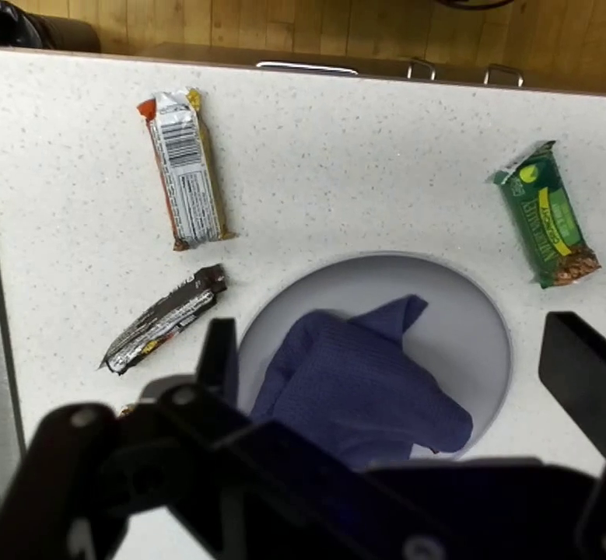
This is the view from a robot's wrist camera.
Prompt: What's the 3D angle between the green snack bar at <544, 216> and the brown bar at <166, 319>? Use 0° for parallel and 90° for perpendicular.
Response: 79 degrees

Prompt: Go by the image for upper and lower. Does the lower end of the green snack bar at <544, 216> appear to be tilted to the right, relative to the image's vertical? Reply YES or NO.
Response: YES

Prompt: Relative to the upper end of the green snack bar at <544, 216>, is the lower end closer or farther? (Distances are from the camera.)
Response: Farther

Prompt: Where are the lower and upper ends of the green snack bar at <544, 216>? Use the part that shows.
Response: <568, 283> and <521, 150>

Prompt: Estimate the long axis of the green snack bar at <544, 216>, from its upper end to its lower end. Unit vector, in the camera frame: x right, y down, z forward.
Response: [0.46, 0.78, 0.43]

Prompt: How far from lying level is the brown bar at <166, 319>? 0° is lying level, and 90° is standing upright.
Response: 1 degree

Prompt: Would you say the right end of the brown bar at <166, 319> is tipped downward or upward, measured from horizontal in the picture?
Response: Up

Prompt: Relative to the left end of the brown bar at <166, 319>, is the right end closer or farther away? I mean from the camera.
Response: Closer

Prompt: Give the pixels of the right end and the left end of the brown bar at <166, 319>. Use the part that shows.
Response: <225, 270> and <103, 371>

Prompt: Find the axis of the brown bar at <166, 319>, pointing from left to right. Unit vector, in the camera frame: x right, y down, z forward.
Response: [0.77, -0.61, -0.18]

